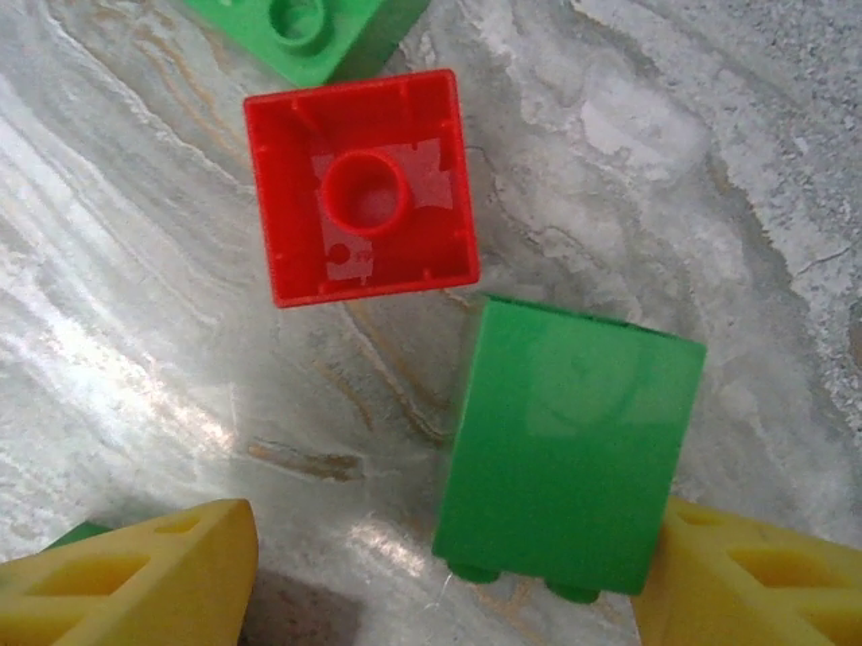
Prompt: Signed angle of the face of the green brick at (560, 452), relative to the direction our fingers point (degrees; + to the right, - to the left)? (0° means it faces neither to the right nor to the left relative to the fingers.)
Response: -2

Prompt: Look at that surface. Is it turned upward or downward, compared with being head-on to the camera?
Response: down

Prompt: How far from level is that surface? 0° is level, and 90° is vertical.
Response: 2 deg

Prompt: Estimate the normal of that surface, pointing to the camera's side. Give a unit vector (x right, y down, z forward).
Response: (-0.05, 0.11, -0.99)

